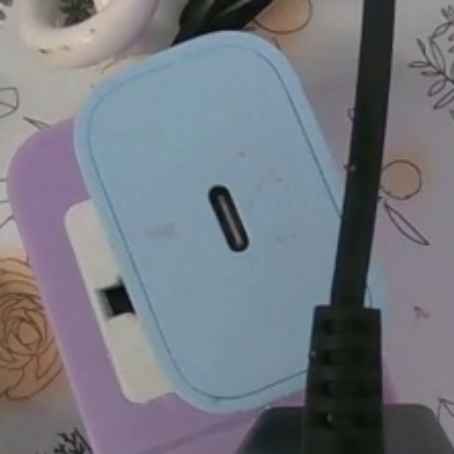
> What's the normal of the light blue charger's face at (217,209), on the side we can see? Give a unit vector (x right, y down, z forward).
[-0.07, -0.16, -0.98]
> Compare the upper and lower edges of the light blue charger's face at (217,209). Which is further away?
upper
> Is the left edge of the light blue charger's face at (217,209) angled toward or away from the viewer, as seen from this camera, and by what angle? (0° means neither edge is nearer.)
away by 5°
